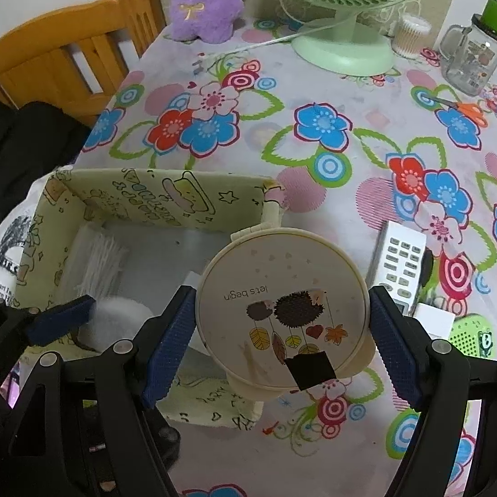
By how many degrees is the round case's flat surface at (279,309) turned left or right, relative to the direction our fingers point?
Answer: 2° left
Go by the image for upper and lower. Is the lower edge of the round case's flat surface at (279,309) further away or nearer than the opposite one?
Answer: further away
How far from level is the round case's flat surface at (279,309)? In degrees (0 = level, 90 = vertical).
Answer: 23°
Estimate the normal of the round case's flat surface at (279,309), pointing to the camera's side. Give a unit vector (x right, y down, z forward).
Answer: (-0.16, 0.09, -0.98)
